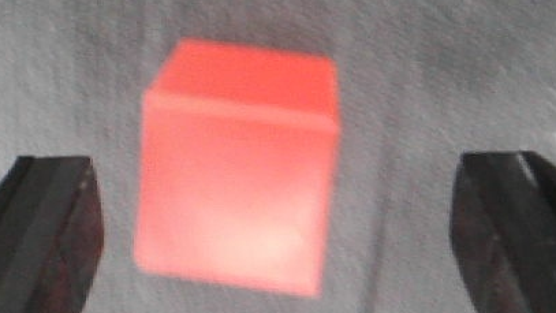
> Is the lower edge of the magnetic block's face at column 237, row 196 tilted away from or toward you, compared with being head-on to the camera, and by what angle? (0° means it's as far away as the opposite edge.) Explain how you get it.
Normal (right, down, forward): [-0.06, 0.37, -0.93]
Result: away by 25 degrees
